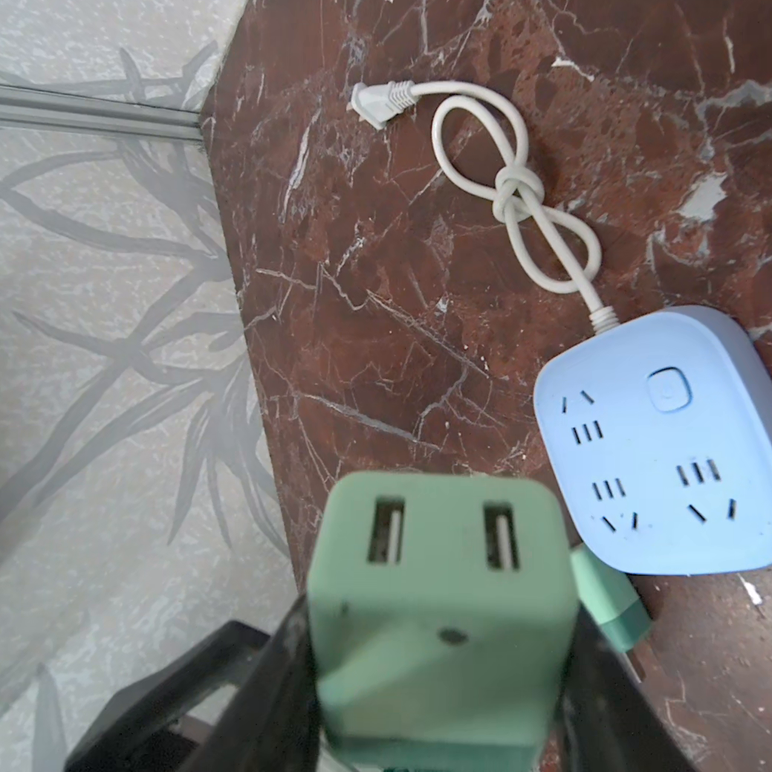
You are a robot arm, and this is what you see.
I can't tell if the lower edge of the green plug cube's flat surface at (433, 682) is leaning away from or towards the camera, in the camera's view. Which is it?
Away.
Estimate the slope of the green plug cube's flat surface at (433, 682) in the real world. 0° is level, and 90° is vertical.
48 degrees.
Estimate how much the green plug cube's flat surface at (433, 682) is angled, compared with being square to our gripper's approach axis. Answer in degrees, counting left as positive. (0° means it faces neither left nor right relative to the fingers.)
3
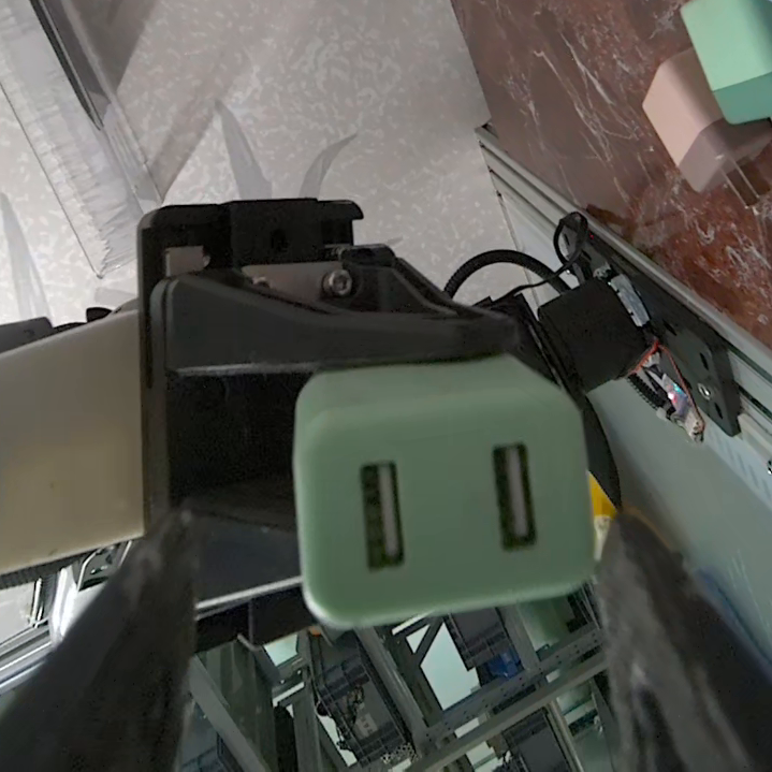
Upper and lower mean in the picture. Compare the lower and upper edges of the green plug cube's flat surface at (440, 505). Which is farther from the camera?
Lower.
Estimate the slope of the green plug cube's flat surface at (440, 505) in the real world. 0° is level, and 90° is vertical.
90 degrees.
